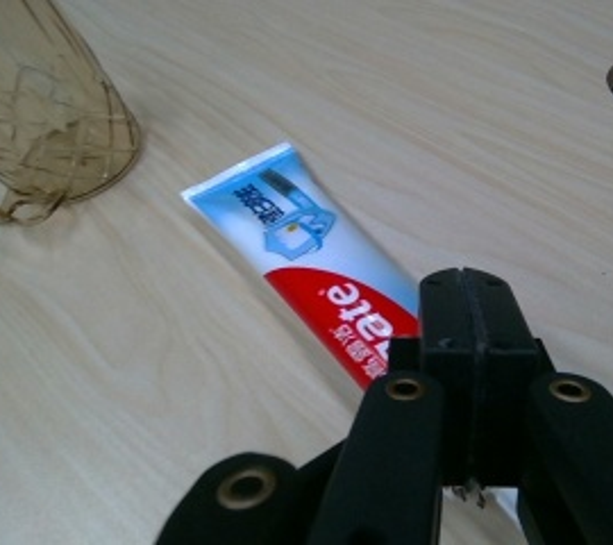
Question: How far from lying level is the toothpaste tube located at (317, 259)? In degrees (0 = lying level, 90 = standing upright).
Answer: 8 deg.

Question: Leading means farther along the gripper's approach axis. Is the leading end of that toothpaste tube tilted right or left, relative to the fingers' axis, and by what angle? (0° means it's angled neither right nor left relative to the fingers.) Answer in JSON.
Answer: {"direction": "left", "degrees": 40}

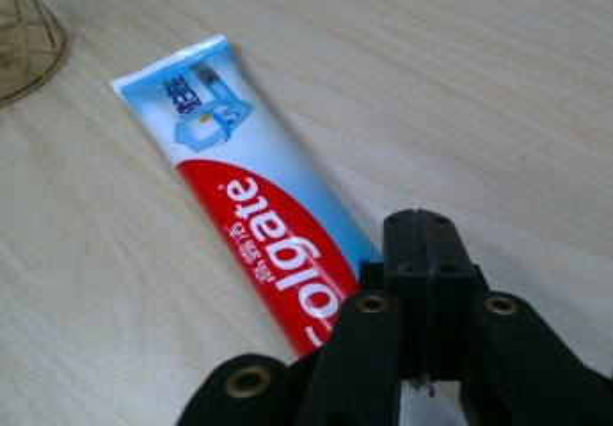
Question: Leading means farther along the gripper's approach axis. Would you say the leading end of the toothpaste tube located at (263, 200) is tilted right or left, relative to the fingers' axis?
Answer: Left.

